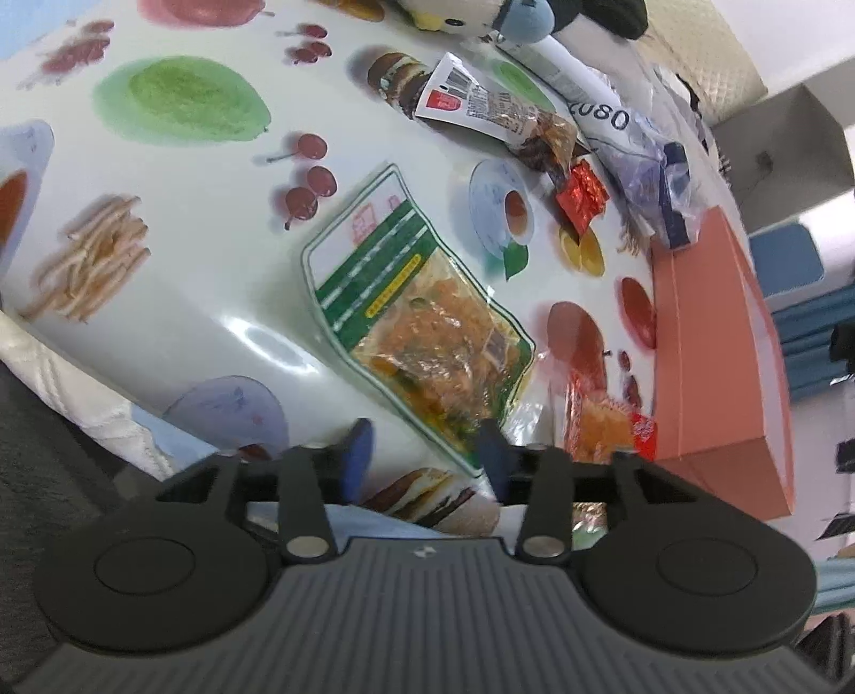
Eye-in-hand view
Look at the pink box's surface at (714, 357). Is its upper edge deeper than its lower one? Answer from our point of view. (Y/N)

Y

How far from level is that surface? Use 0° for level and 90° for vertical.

89°.

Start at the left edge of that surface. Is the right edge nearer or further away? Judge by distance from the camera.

Nearer.

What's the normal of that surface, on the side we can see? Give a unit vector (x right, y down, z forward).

(-0.76, -0.54, -0.35)

